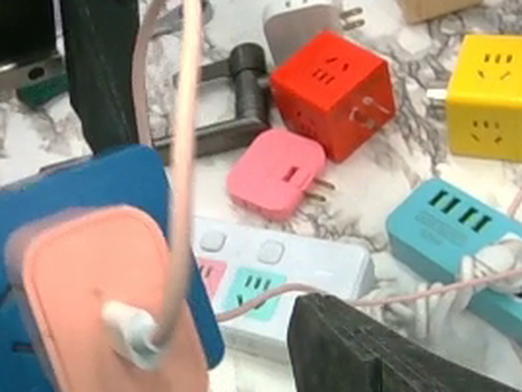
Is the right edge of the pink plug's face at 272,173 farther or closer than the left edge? Closer
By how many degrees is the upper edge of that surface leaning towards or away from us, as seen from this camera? Away from us by 34°
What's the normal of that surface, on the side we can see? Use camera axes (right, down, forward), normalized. (-0.21, -0.53, -0.82)
